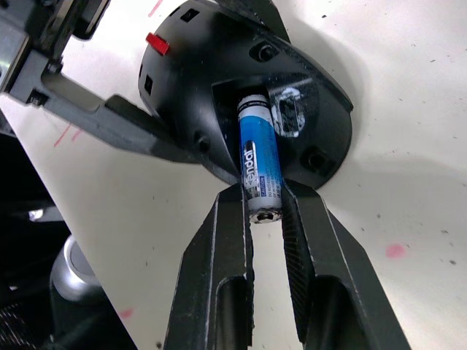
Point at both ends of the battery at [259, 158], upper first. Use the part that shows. [252, 94] and [265, 222]
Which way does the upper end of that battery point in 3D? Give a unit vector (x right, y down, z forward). (-0.06, -0.92, 0.39)
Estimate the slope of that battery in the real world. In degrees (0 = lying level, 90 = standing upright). 14°
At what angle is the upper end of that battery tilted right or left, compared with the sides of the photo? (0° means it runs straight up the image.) left by 6°
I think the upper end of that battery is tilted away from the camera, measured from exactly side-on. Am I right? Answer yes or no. yes
